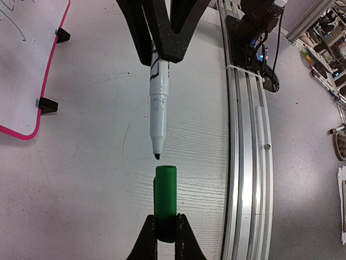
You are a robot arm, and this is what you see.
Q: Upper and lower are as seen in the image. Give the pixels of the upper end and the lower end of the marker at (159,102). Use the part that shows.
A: (161,45) and (157,159)
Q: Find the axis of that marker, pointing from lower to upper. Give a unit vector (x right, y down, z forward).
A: [0.02, -1.00, 0.01]
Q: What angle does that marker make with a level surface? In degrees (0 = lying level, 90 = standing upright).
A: 21 degrees
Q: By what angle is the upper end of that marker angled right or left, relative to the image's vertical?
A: right by 2 degrees
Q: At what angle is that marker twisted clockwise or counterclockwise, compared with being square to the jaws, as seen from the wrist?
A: clockwise by 2 degrees
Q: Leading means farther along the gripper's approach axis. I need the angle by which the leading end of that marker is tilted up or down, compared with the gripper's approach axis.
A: up by 63 degrees
